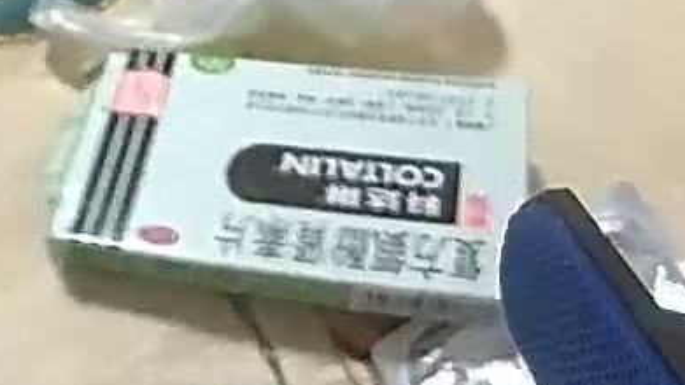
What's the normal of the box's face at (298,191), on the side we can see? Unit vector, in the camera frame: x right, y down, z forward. [0.03, -0.52, -0.85]
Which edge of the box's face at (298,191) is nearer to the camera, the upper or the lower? the lower edge
